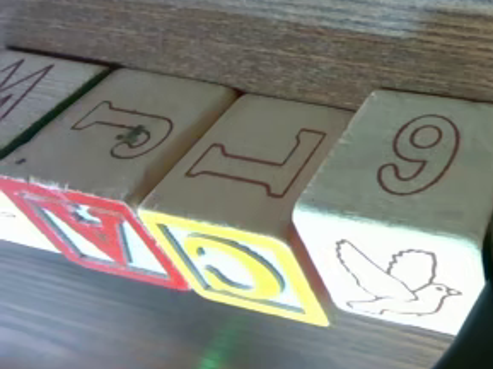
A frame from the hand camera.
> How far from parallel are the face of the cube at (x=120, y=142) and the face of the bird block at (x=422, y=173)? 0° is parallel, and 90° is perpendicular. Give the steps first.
Normal (right, down, forward): x=-0.32, y=-0.62, z=-0.72
Other normal: x=-0.32, y=-0.65, z=-0.69
Result: 2 deg.
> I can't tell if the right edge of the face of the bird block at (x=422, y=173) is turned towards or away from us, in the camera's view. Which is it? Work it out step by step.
Normal (right, down, forward): x=-0.32, y=-0.65, z=-0.69
Result: Towards.
